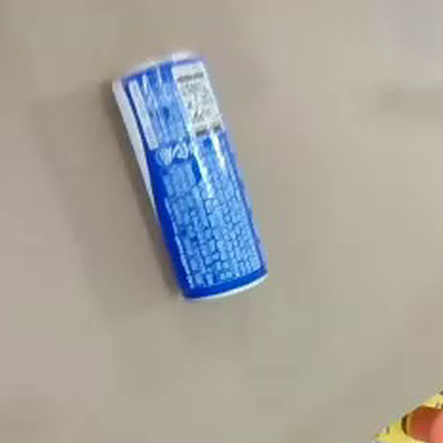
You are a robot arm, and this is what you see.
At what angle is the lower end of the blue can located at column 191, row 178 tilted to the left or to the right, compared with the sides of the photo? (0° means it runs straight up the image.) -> 19° right
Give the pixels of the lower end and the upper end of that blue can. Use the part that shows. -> column 229, row 294 and column 150, row 62
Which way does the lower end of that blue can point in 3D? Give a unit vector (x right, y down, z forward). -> (0.30, 0.95, 0.13)
